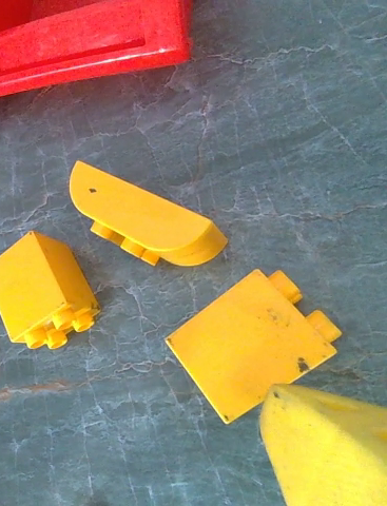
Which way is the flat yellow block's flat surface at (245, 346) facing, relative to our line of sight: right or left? left
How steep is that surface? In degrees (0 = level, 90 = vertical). 0°
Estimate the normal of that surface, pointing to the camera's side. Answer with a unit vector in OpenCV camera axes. (-0.24, -0.20, -0.95)
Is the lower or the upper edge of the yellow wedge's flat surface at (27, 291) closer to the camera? the lower edge
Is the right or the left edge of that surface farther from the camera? the left edge
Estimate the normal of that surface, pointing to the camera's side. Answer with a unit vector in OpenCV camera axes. (-0.24, -0.20, -0.95)
